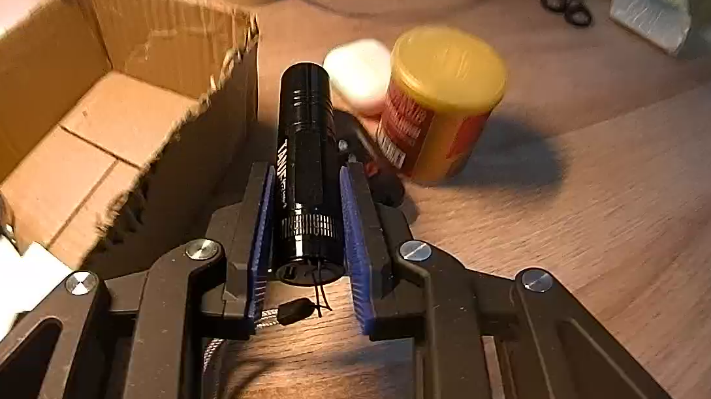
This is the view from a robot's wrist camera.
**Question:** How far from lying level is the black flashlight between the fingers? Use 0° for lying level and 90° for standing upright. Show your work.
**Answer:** Ends: upper x=309, y=62; lower x=308, y=285
Axis, lower to upper (right, down, forward): (-0.08, -0.82, 0.57)
Up: (0.14, -0.50, -0.85)
Result: 5 degrees.

